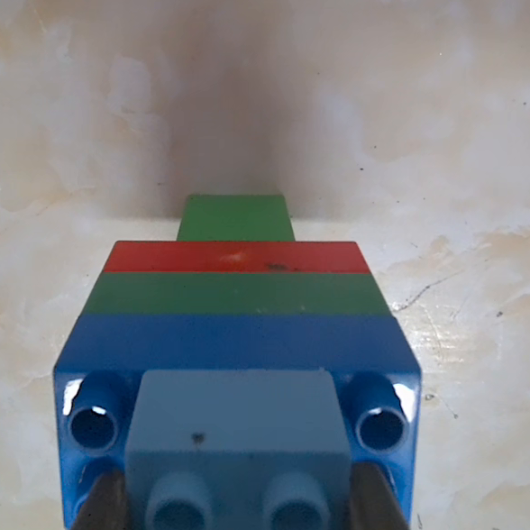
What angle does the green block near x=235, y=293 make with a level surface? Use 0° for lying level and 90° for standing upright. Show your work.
Ends: left x=85, y=292; right x=388, y=295
Axis, right to left (right, down, forward): (-1.00, 0.00, 0.00)
Up: (0.05, 0.40, -0.92)
Result: 3 degrees
